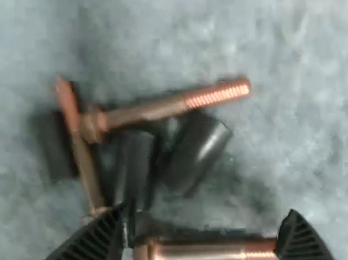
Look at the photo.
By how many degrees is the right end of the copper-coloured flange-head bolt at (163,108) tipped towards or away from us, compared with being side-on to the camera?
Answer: 5° towards.
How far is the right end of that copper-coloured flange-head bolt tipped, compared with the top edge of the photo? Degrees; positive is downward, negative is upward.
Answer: -14
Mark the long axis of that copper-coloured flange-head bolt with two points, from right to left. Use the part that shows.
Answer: (250,86) and (79,128)
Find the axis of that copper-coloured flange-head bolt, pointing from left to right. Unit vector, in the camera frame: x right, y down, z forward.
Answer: (0.97, -0.23, -0.06)
